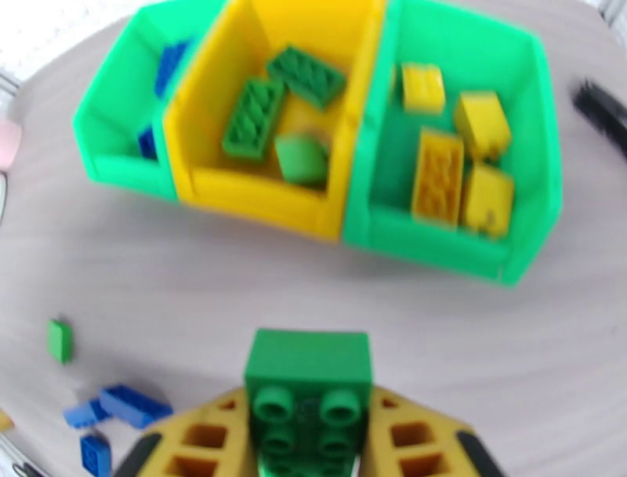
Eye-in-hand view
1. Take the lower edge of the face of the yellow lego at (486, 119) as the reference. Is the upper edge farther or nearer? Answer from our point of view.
farther
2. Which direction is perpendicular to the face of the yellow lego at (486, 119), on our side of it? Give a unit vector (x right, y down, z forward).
[-0.19, -0.14, -0.97]
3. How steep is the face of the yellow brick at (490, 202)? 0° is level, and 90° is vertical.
1 degree
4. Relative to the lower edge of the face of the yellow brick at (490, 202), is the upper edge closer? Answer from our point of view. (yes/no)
no
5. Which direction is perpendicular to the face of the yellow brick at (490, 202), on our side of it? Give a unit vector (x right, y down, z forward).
[-0.18, -0.16, -0.97]
